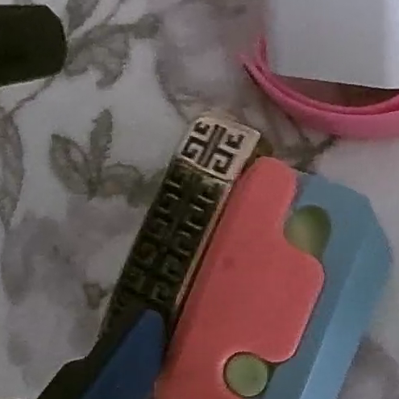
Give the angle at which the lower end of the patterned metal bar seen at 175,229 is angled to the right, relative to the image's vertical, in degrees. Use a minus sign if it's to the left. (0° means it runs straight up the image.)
-26

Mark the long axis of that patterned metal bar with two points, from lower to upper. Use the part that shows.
122,343 and 234,118

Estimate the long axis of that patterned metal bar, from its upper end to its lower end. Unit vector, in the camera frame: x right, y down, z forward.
x=-0.47, y=0.88, z=-0.02

